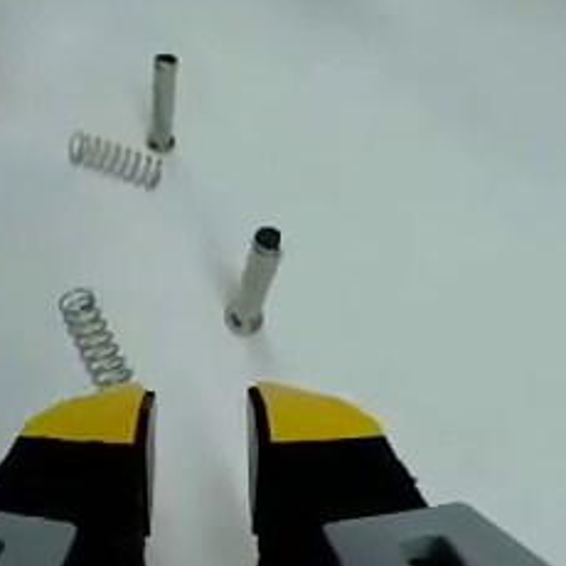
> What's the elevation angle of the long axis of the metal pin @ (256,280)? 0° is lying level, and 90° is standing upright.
90°
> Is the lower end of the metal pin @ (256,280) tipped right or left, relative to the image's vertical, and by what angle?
19° left
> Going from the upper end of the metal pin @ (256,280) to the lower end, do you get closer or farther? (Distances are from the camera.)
Farther
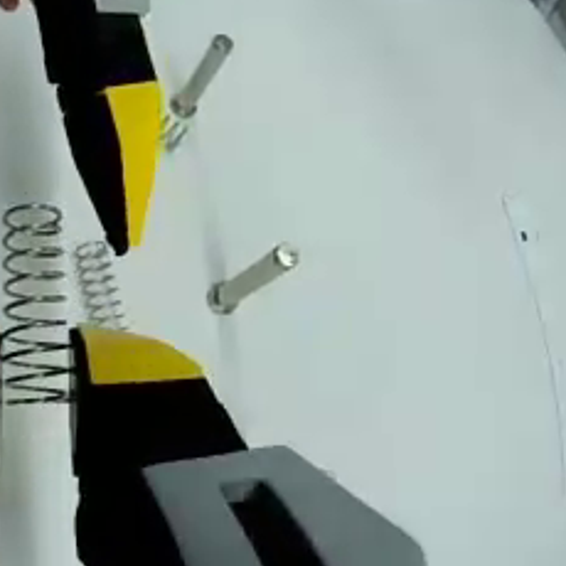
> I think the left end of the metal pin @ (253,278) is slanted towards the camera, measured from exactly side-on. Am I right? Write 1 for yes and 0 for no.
0
